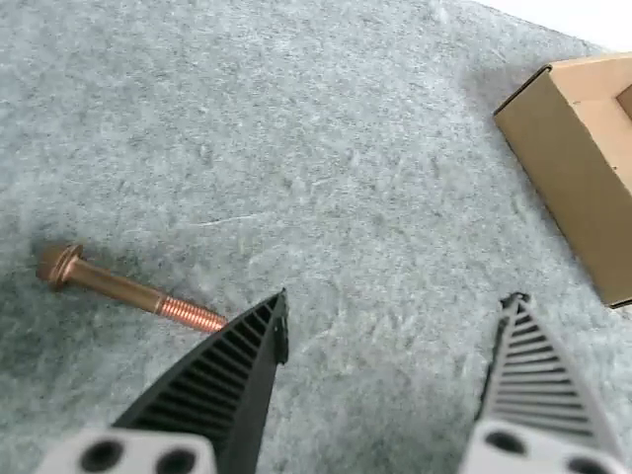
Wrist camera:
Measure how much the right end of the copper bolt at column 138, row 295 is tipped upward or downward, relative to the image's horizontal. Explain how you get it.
Ends: right column 225, row 328; left column 39, row 258
Result: Down by 21 degrees
